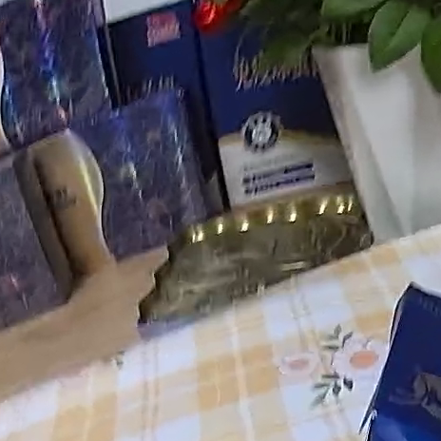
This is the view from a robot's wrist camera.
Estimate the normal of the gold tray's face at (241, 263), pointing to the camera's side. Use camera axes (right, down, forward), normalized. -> [-0.22, -0.93, -0.30]
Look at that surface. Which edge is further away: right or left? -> the left edge
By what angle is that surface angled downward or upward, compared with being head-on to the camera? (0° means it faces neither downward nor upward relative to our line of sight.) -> upward by 67°
